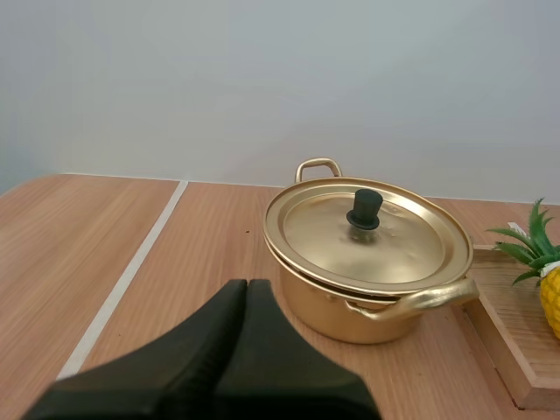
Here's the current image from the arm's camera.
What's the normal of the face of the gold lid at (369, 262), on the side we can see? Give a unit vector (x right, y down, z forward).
(0.03, -0.86, -0.52)
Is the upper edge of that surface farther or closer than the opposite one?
farther
